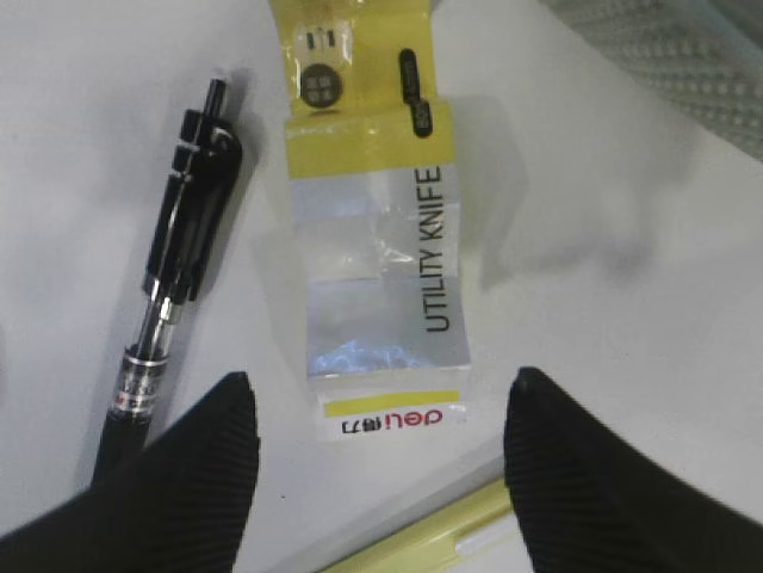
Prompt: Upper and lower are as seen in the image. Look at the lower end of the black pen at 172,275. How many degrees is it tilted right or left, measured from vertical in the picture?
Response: 17° left.

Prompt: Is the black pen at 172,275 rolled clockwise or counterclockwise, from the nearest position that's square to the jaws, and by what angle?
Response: 20° clockwise.

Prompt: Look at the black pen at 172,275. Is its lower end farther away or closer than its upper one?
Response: Farther away.

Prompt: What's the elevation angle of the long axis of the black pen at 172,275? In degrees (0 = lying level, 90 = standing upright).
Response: 1°.

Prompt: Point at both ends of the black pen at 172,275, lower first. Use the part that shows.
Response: 109,483 and 228,83

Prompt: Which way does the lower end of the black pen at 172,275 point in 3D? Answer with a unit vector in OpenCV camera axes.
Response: (-0.34, 0.92, 0.22)

